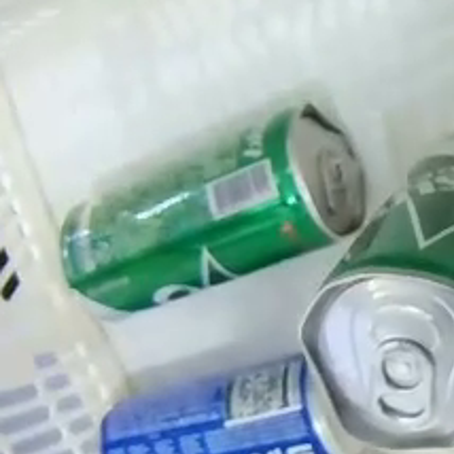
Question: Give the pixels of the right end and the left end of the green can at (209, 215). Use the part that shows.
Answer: (357, 157) and (66, 277)

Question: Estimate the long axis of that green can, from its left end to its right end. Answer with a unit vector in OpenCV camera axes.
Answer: (0.79, -0.30, -0.54)

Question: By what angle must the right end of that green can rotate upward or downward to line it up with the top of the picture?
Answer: turn it down by 22°

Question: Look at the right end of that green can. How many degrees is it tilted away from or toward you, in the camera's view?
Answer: toward by 36°

